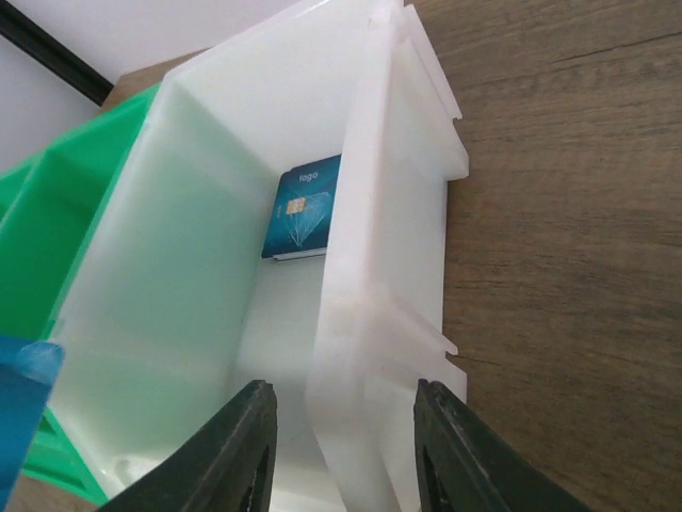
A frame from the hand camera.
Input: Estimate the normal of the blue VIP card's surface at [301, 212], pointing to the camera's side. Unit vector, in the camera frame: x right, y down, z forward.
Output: x=-0.52, y=-0.37, z=-0.77
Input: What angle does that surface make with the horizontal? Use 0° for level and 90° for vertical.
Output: 4 degrees
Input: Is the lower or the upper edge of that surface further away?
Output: Upper
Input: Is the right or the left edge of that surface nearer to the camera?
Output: Right
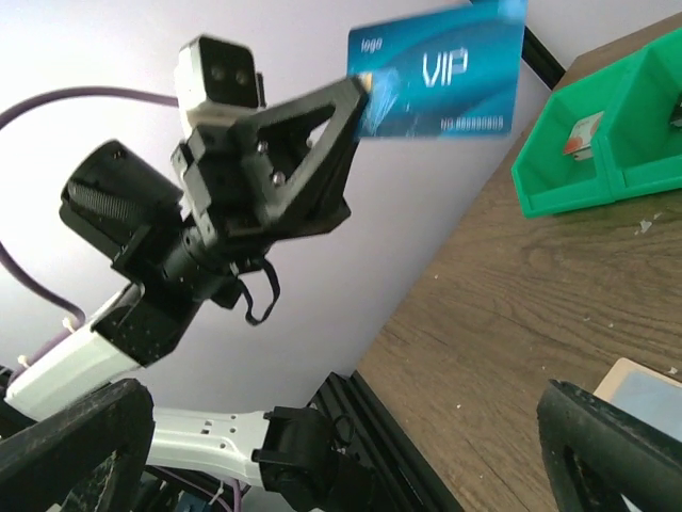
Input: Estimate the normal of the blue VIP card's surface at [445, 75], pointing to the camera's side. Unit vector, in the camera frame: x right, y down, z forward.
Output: x=-0.61, y=0.17, z=-0.78
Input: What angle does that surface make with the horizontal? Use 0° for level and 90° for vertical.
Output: 55 degrees
